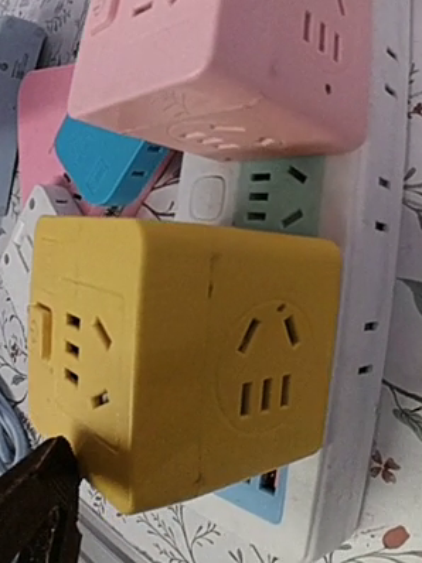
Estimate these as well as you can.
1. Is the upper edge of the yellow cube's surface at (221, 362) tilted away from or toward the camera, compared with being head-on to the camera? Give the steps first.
Normal (right, down, forward): x=0.64, y=0.12, z=-0.76
Result: toward
